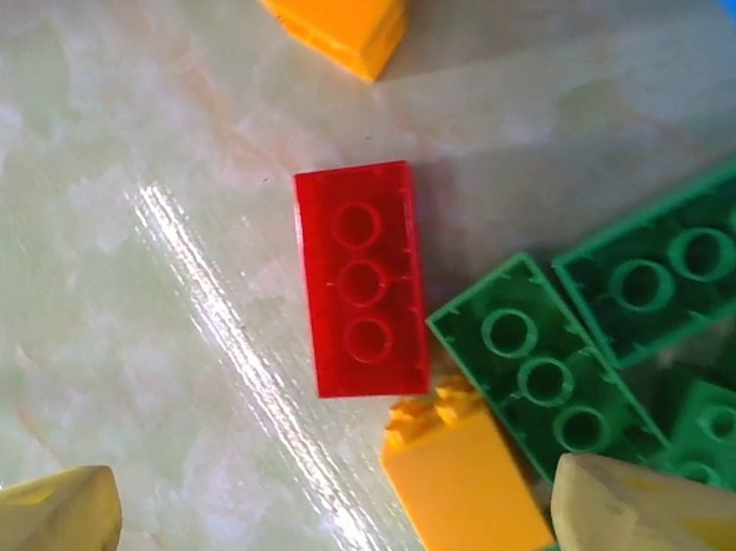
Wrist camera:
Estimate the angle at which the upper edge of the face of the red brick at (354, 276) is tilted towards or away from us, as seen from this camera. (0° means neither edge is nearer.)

6° towards

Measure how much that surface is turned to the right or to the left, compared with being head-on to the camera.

6° left

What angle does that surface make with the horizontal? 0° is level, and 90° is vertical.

3°

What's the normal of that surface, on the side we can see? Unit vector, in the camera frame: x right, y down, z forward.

x=-0.09, y=0.11, z=-0.99

